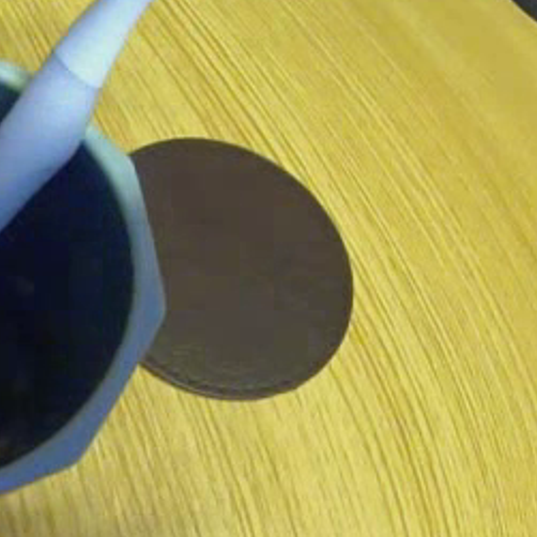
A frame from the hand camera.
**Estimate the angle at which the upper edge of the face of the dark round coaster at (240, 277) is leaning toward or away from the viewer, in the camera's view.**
24 deg away

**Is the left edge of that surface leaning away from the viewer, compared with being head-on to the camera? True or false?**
false

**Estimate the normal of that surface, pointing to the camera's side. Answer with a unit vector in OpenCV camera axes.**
[0.47, -0.37, -0.80]

